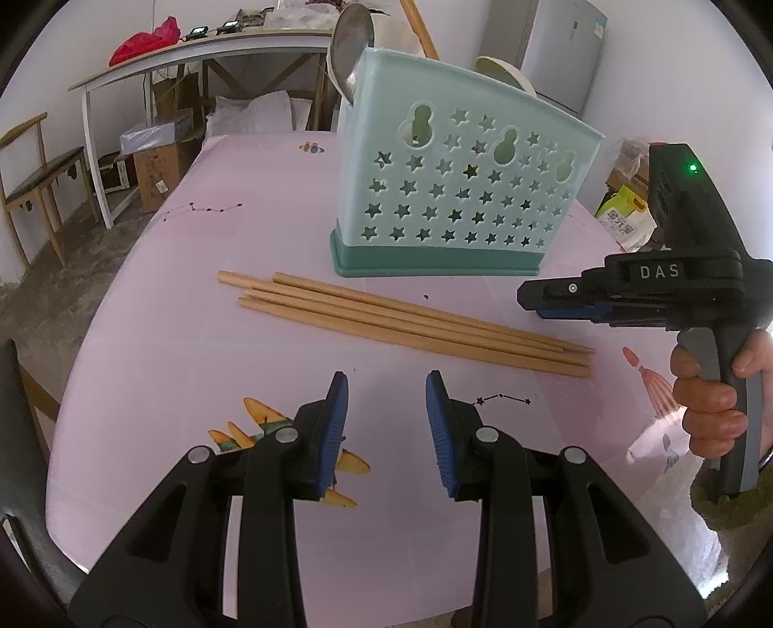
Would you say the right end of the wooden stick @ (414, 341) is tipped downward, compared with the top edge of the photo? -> Yes
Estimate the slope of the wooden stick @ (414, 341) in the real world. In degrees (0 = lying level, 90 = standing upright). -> 0 deg
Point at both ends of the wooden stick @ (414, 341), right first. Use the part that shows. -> (590, 373) and (238, 301)
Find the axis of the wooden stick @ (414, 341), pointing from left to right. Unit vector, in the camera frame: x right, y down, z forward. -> (0.98, 0.21, 0.06)
